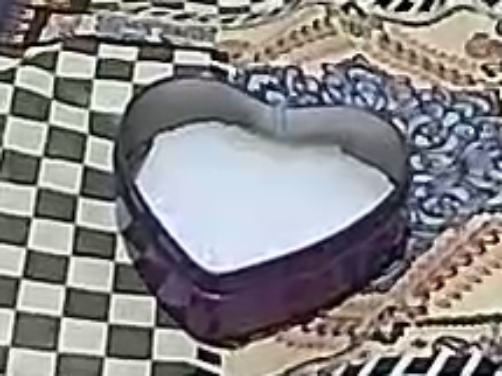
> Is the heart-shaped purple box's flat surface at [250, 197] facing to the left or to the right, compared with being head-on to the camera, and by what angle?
right by 3 degrees
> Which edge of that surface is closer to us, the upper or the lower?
lower
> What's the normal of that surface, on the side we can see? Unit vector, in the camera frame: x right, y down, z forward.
[0.04, -0.67, -0.74]
